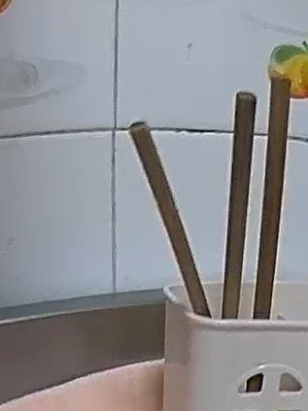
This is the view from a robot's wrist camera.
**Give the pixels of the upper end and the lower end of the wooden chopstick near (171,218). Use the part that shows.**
(136,121) and (203,317)

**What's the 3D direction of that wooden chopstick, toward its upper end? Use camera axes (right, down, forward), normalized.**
[-0.29, -0.85, -0.44]

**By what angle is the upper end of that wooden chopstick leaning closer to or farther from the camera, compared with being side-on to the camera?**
Closer to the camera by 29°.

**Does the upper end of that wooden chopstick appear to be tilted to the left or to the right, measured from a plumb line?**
To the left.

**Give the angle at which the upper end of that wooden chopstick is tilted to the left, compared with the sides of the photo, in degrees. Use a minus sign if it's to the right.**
19

